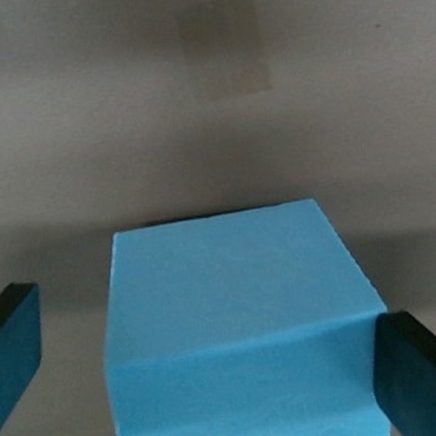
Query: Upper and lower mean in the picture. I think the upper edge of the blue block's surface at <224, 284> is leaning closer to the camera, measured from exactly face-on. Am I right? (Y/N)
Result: N
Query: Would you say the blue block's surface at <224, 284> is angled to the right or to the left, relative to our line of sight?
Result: To the left.
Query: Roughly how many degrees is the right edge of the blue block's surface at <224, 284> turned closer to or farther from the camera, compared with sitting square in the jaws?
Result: Closer to the camera by 4°.
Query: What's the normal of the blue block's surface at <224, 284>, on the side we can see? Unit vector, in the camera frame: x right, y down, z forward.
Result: x=-0.12, y=-0.85, z=-0.51
